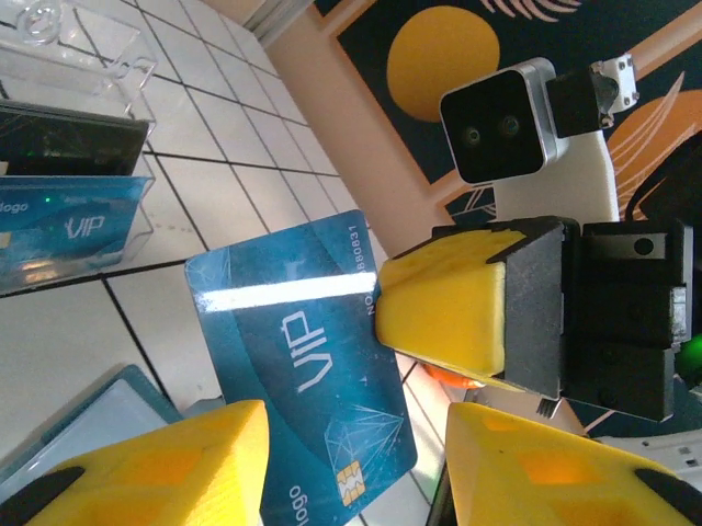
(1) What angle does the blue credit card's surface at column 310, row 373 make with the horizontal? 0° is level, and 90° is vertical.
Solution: 40 deg.
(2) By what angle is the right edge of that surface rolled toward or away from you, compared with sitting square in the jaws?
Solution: Away from me by 34 deg.
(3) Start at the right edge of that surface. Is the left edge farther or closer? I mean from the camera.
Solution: Closer.
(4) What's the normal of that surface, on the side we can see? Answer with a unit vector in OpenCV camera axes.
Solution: x=0.56, y=-0.02, z=-0.83
